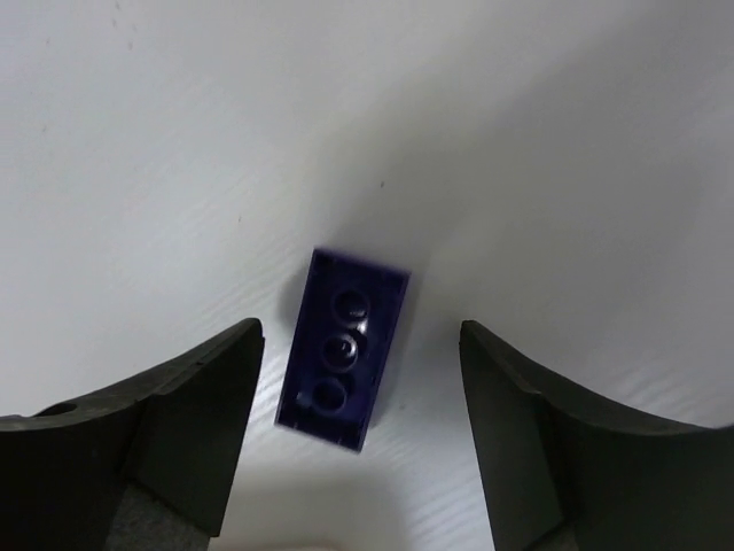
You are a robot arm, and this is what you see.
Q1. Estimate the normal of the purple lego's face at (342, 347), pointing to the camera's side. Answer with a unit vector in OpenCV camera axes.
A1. (-0.16, 0.13, -0.98)

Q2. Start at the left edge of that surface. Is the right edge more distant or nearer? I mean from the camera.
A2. Nearer.

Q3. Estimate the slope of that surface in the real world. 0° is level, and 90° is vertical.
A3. 3 degrees.

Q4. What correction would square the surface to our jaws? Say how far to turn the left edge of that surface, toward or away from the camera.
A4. Turn it toward the camera by 8 degrees.

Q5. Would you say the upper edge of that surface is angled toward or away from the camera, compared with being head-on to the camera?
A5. Toward.

